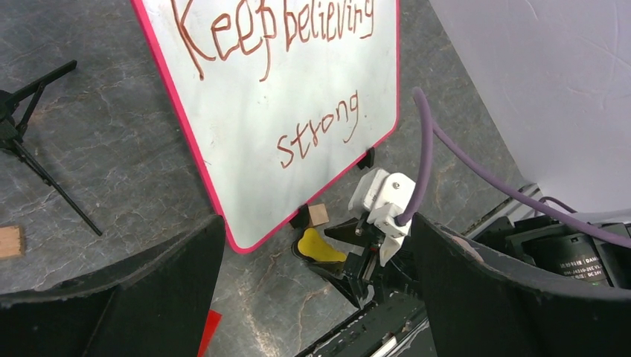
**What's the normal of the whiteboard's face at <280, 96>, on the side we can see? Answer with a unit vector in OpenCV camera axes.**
x=0.76, y=0.26, z=-0.59

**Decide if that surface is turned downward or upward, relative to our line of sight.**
down

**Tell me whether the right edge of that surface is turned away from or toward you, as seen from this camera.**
away

